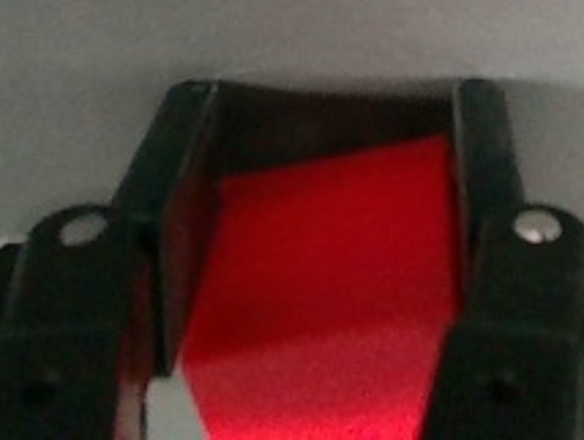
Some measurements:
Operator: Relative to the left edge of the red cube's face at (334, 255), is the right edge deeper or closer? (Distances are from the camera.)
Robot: Closer
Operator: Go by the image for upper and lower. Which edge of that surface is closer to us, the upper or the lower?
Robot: Lower
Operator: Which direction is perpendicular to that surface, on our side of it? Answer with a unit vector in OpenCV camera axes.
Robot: (-0.21, -0.68, -0.71)
